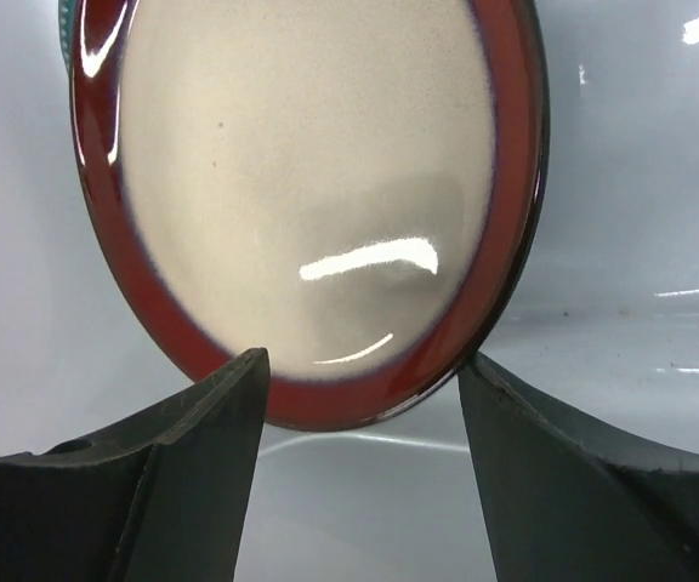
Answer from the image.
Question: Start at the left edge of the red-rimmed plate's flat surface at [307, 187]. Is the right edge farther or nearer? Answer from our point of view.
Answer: Nearer

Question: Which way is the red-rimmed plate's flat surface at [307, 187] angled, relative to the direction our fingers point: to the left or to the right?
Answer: Left

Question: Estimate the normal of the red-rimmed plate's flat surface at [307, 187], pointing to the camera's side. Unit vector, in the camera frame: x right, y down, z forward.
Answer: [-0.51, 0.19, -0.84]

